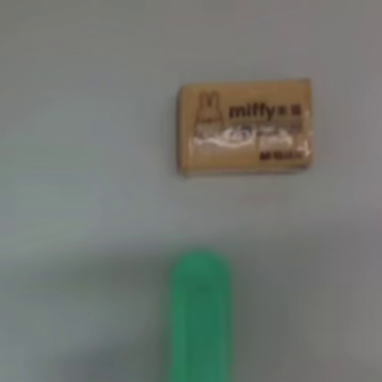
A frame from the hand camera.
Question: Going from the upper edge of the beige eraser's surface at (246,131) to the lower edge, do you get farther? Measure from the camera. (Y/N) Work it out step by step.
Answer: Normal (right, down, forward): [0.07, -0.08, -0.99]
Result: N

